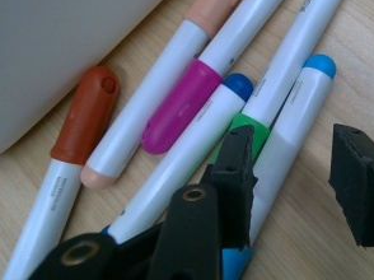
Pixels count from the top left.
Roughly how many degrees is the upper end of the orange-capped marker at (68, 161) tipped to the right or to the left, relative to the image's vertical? 21 degrees right
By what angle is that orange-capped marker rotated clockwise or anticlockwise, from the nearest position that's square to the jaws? 18 degrees clockwise
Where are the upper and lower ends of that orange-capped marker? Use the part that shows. (104, 67) and (24, 278)
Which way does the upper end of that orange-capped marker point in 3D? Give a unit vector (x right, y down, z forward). x=0.30, y=-0.95, z=-0.05
